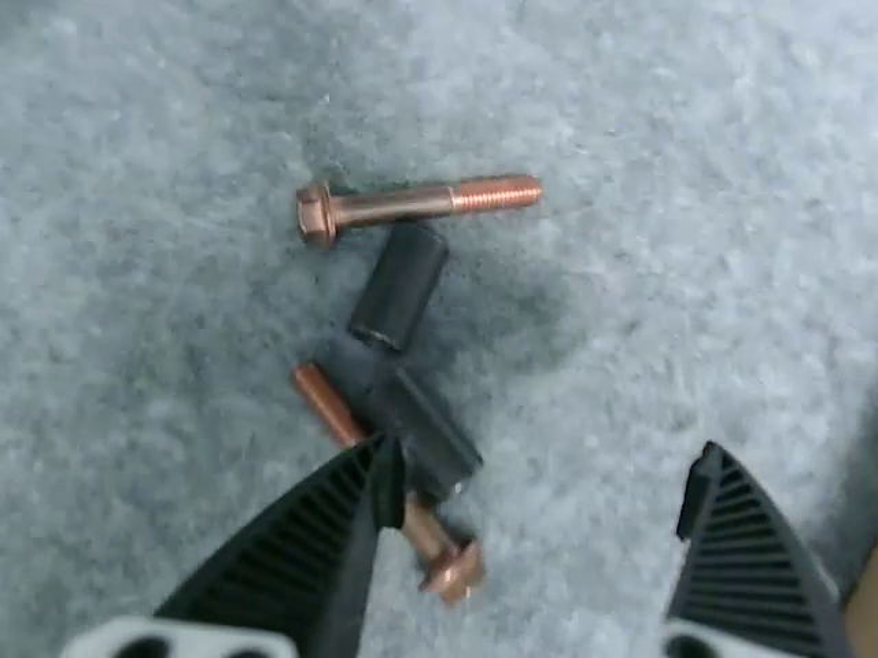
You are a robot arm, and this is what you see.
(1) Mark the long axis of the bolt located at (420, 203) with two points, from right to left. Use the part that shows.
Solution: (541, 188) and (297, 217)
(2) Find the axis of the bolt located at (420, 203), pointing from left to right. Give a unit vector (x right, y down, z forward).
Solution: x=0.95, y=-0.17, z=0.24
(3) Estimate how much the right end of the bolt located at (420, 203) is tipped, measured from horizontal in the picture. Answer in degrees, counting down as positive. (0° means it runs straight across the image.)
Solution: -7
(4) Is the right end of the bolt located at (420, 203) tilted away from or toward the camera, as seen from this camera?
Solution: Away.
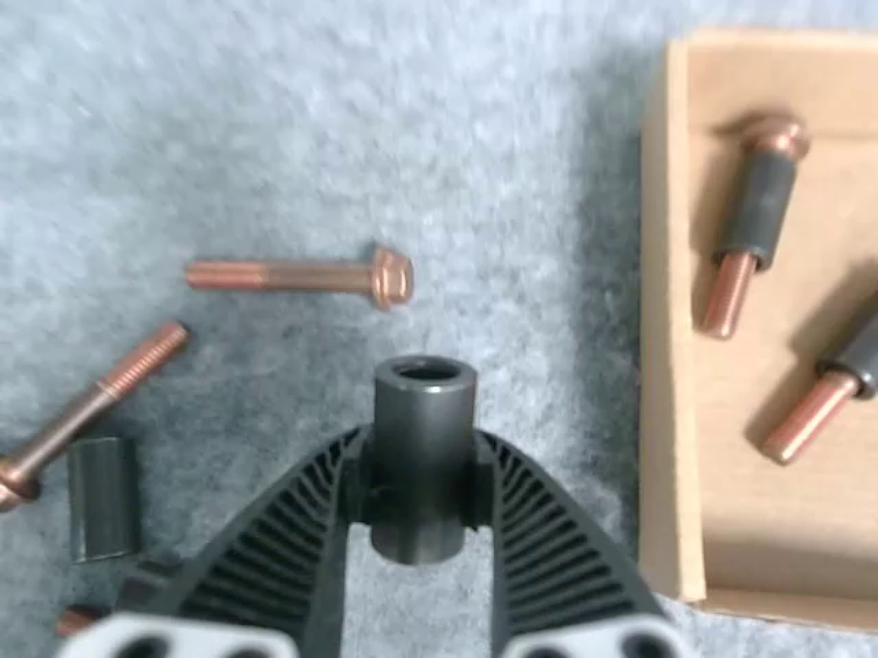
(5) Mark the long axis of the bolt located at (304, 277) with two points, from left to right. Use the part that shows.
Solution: (187, 274) and (412, 279)
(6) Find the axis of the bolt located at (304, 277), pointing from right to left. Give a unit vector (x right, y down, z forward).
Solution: x=-0.98, y=-0.03, z=0.20
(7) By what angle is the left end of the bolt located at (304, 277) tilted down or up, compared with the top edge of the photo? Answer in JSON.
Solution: {"direction": "up", "degrees": 1}
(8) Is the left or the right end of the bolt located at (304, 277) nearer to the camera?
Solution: Right.
